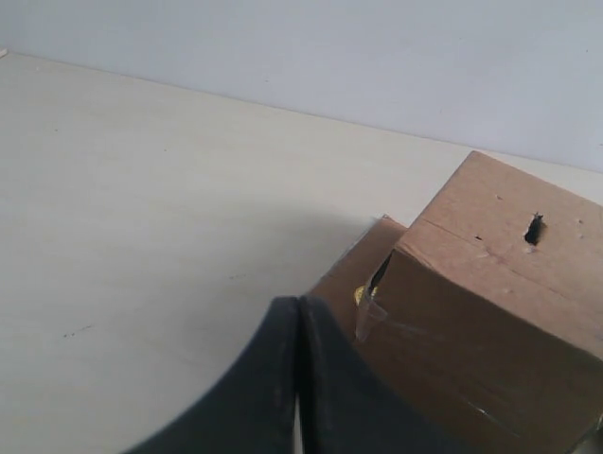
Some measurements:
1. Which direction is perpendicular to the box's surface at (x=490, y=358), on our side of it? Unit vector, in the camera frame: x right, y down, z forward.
[-0.40, 0.45, -0.80]
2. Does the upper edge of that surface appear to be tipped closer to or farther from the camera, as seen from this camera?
Closer to the camera.
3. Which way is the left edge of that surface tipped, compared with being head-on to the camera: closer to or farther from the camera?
Farther from the camera.
